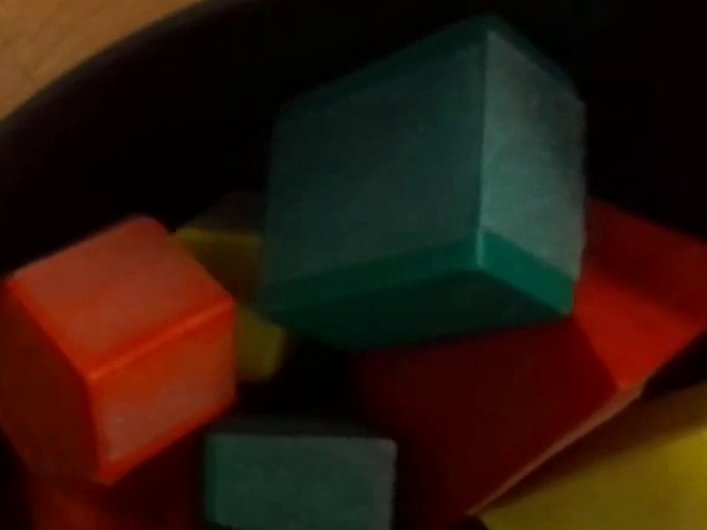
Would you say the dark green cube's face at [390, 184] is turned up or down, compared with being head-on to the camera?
up
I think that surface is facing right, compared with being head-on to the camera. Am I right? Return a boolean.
false
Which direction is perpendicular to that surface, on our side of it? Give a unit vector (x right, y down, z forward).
x=-0.48, y=-0.27, z=-0.84
